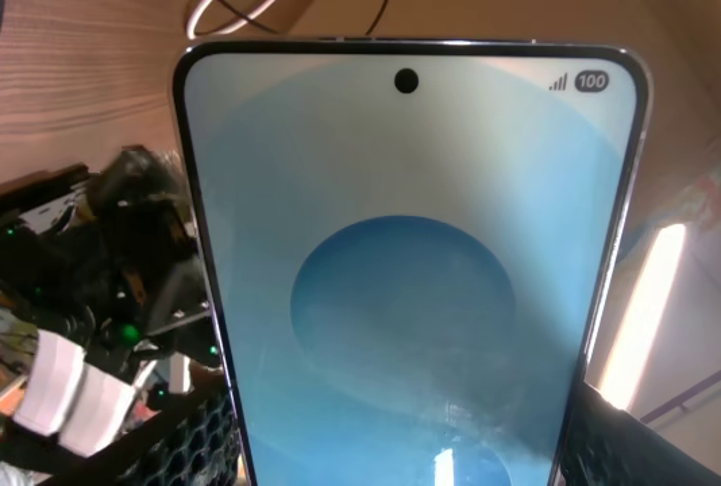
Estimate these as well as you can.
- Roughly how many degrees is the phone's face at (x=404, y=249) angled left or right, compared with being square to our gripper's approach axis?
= Left by 2 degrees
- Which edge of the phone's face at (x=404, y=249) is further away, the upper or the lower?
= Lower
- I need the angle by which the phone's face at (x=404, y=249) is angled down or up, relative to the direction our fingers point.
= Up by 1 degree
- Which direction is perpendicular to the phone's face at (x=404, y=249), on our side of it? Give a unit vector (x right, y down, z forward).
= (-0.12, 0.43, -0.90)
